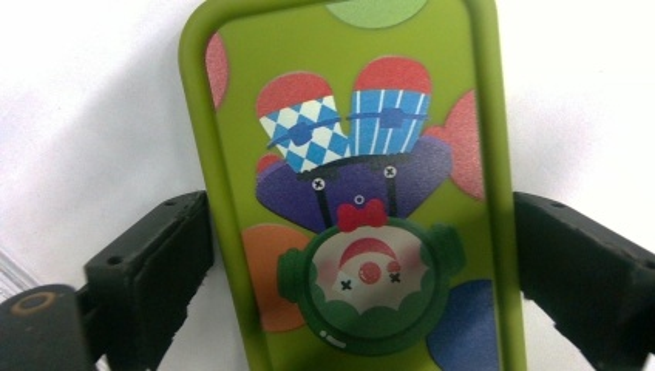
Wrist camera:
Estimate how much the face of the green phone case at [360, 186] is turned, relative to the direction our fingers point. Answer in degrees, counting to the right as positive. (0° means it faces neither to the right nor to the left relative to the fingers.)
-1
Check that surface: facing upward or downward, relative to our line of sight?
Down
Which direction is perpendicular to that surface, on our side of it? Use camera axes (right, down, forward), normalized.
(-0.02, 0.16, -0.99)
